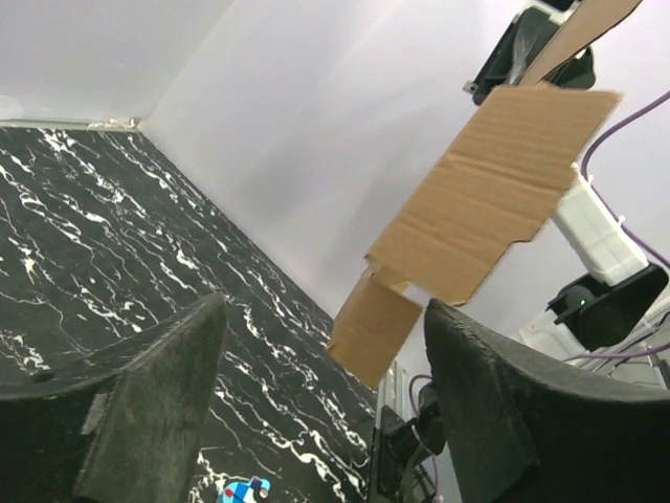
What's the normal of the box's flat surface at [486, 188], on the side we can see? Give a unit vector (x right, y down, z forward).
(-0.48, -0.44, -0.76)
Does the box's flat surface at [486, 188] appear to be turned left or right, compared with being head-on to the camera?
Left.
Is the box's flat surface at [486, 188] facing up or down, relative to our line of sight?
Up.
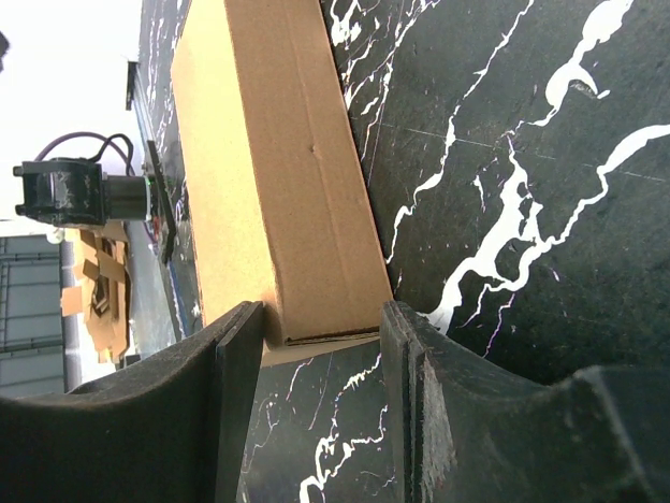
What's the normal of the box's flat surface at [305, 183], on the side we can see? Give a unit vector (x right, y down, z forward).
(0.48, -0.34, -0.81)
